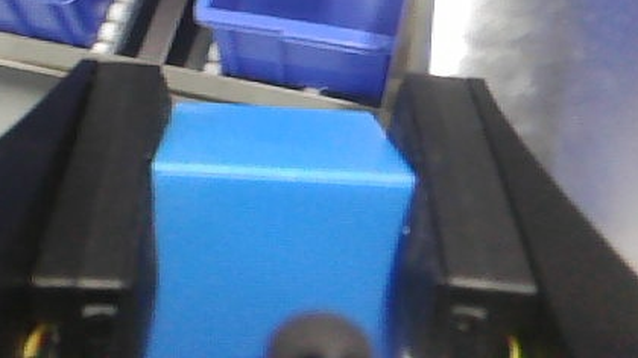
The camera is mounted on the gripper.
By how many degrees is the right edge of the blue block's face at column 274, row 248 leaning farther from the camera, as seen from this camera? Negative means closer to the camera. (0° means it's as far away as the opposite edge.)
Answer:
6
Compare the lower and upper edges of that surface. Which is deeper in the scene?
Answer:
lower
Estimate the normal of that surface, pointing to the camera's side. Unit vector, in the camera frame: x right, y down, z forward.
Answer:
[0.14, 0.47, -0.87]
